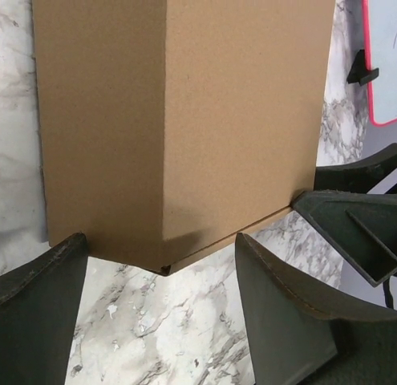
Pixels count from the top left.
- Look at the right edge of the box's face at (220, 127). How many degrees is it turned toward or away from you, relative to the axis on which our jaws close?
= 50 degrees away from me
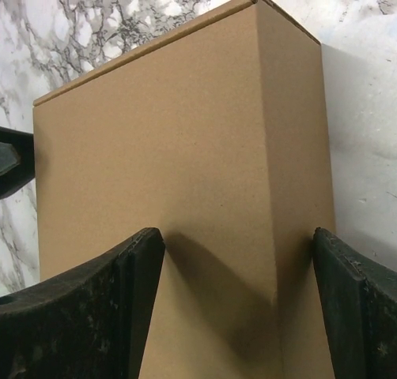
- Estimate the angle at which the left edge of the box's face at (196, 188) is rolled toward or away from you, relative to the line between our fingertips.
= 34 degrees away from me
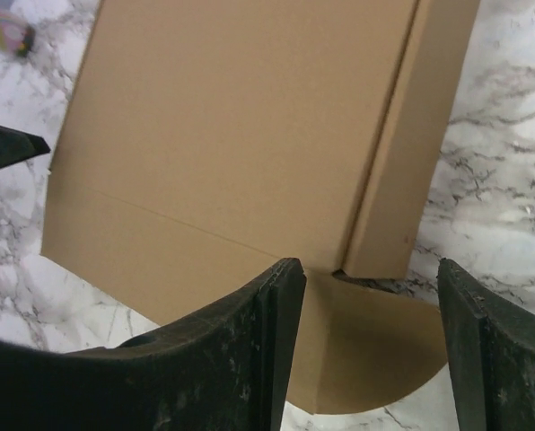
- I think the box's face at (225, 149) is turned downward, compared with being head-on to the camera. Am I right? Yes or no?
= no
